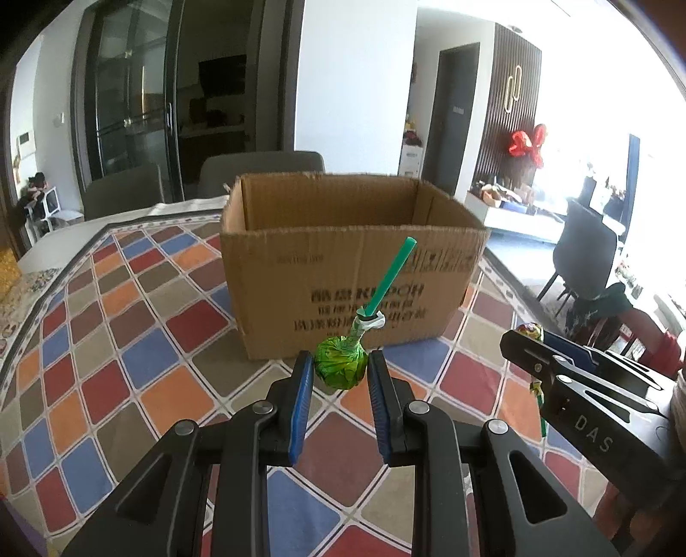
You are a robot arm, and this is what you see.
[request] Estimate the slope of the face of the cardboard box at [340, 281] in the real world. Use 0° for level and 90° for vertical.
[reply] 88°.
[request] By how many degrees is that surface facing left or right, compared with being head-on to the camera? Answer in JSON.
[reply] {"direction": "right", "degrees": 15}
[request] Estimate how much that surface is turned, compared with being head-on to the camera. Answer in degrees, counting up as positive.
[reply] -40
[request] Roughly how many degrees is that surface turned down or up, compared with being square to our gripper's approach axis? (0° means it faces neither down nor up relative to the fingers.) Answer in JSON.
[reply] {"direction": "down", "degrees": 26}
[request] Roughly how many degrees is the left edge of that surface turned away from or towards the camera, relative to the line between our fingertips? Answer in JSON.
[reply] {"direction": "towards", "degrees": 11}
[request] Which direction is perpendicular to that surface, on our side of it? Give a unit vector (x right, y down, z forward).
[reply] [0.21, 0.62, -0.76]
